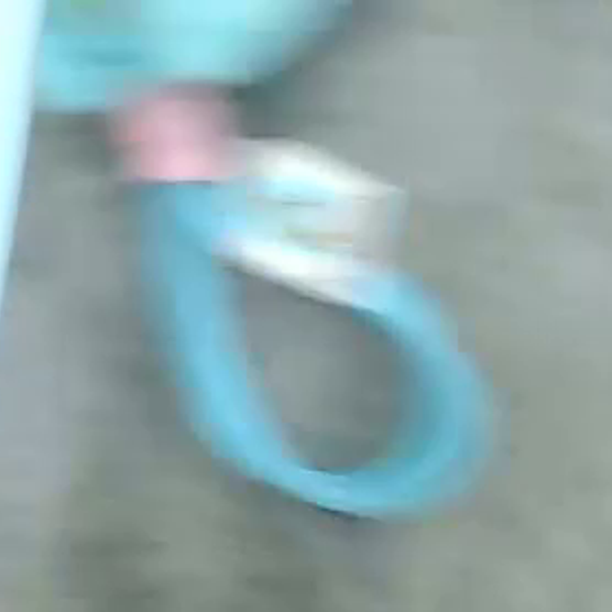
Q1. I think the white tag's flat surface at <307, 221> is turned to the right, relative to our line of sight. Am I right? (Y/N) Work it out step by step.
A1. Normal (right, down, forward): [0.50, -0.08, -0.86]
Result: Y

